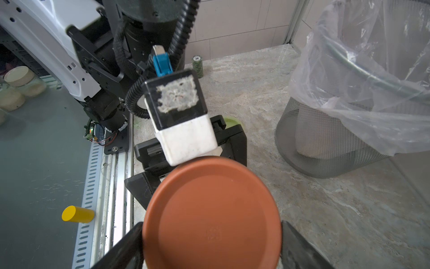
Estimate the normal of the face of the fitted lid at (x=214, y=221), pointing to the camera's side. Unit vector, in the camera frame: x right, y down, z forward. (0.05, -0.11, -0.99)
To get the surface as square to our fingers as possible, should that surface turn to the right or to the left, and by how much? 0°
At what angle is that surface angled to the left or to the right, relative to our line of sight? 2° right
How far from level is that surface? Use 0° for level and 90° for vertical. 27°
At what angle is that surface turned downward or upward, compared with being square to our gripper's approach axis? 30° up
